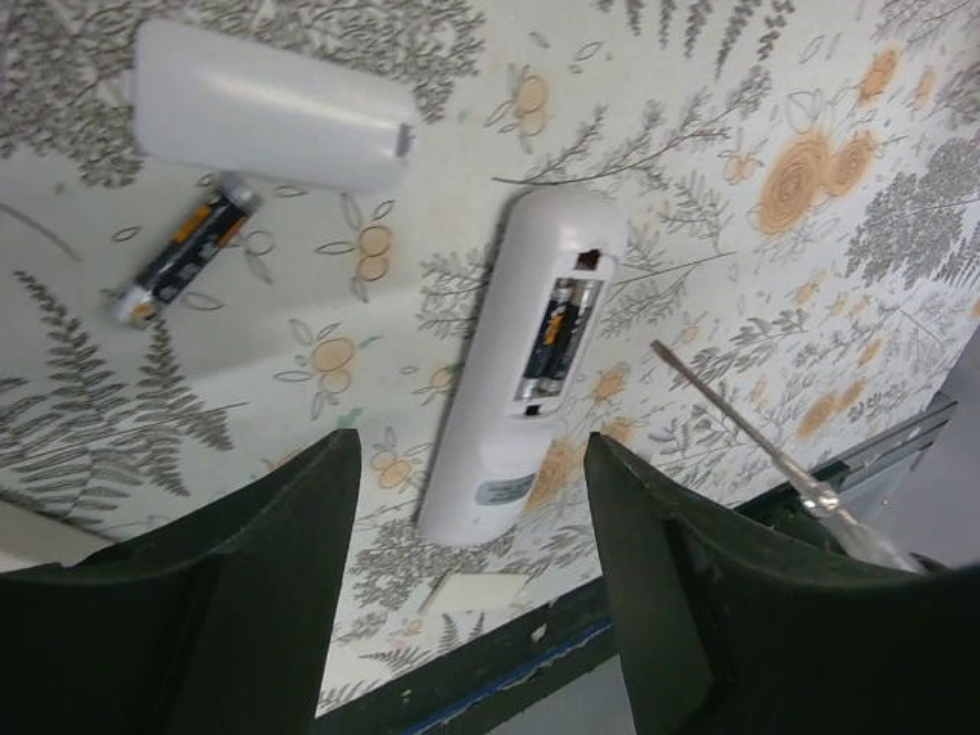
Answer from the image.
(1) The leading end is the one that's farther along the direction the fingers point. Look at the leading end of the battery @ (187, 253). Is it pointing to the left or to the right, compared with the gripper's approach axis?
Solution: Right
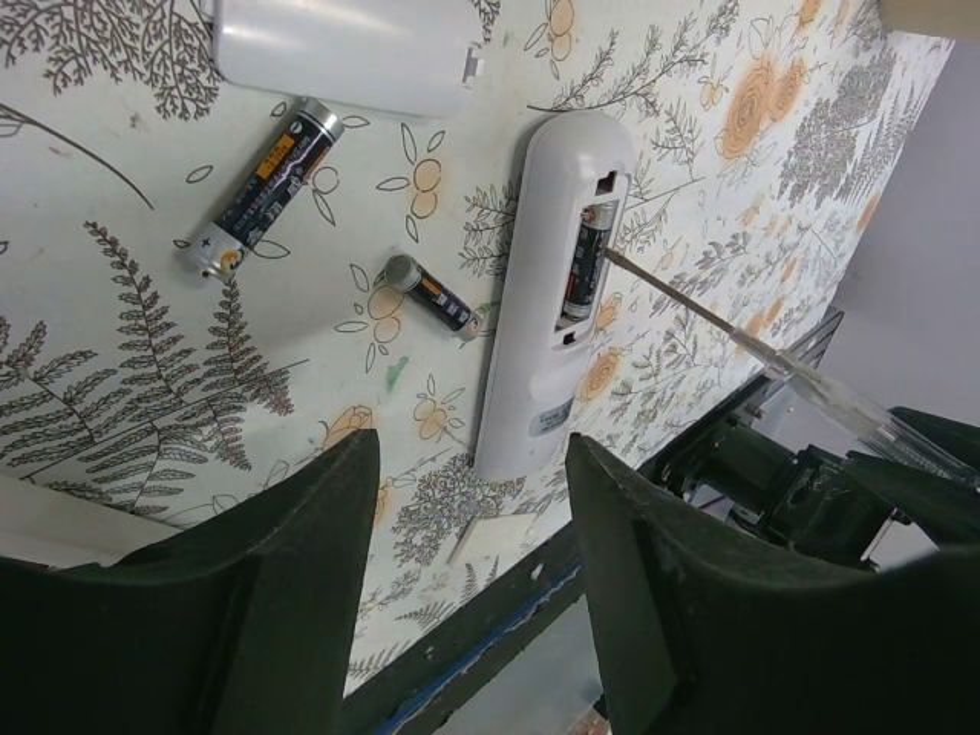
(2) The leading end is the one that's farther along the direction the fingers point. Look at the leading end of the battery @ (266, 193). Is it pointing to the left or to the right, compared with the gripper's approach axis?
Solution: Right
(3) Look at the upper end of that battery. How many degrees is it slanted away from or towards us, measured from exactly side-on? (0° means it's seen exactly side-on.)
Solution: Away by 5 deg
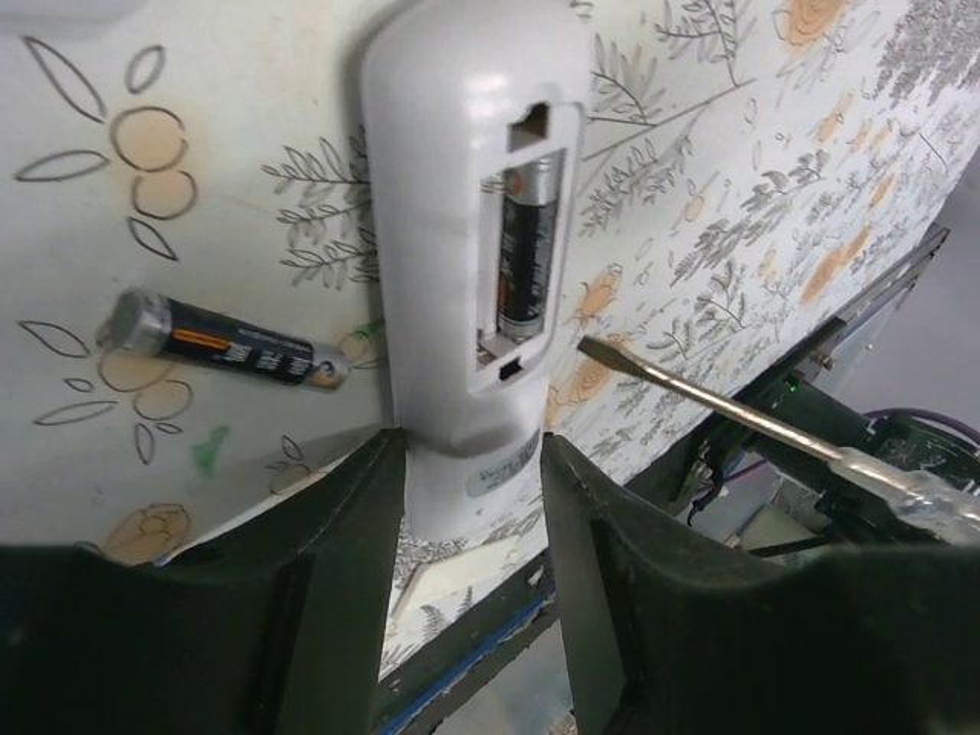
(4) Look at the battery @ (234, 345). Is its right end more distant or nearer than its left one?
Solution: More distant
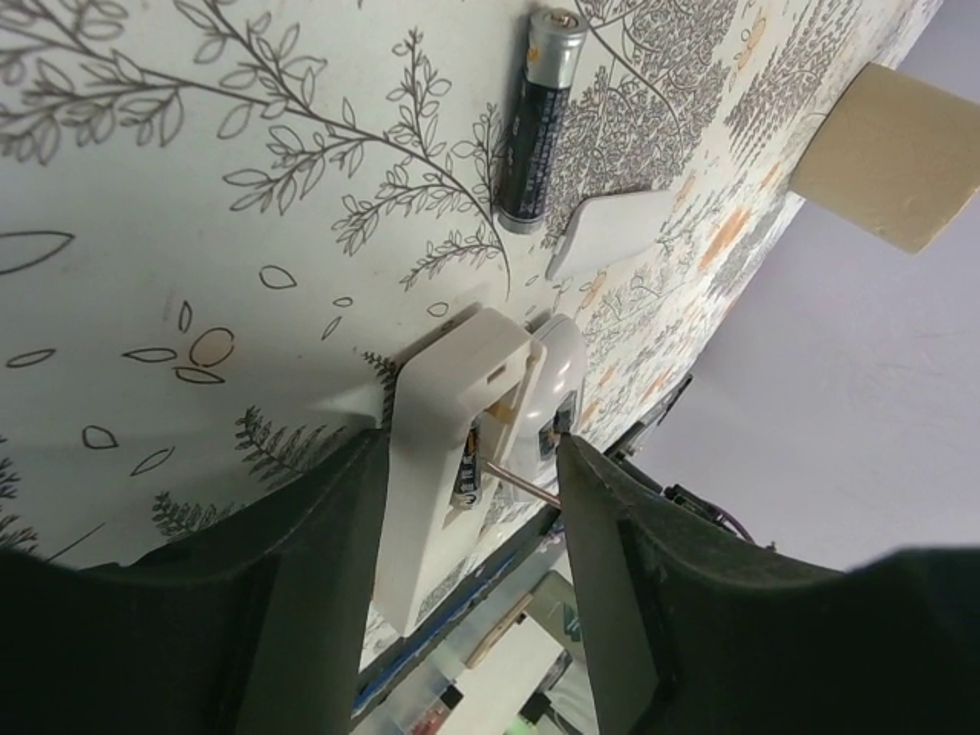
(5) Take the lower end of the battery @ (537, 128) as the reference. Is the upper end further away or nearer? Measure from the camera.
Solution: Nearer
